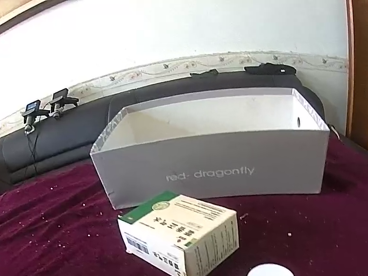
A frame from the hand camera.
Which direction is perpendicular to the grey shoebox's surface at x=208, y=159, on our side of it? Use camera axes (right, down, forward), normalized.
(-0.08, 0.43, -0.90)

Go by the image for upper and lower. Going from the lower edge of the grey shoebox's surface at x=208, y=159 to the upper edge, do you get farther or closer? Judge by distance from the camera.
Closer.

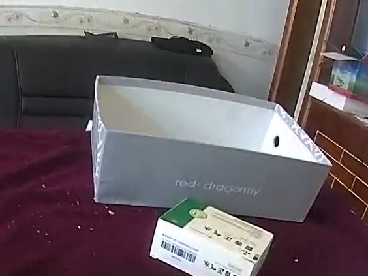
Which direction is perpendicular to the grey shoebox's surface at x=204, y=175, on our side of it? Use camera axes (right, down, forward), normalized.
(0.19, 0.48, -0.86)

